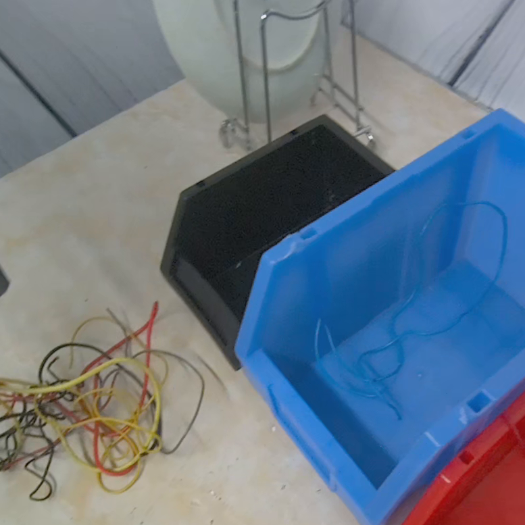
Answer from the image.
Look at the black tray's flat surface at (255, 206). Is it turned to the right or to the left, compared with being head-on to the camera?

Right

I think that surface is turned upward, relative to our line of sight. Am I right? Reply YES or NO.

NO

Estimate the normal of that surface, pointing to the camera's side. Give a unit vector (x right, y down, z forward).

(0.49, 0.54, -0.68)

